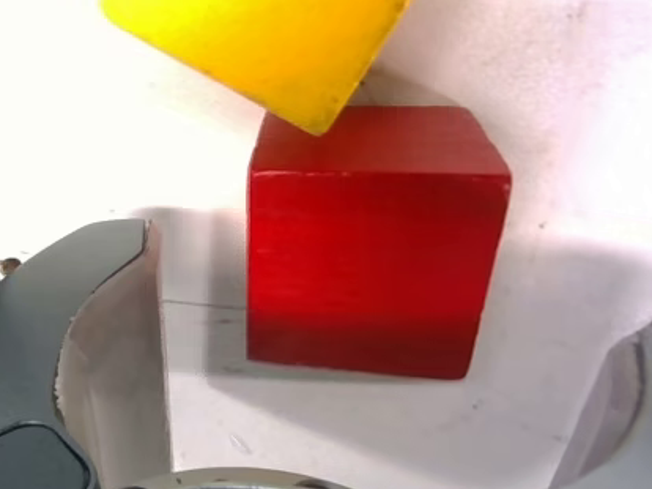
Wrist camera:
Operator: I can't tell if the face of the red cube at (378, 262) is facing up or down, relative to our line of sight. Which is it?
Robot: down
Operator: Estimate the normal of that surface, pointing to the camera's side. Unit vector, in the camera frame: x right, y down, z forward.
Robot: x=0.00, y=0.45, z=-0.89
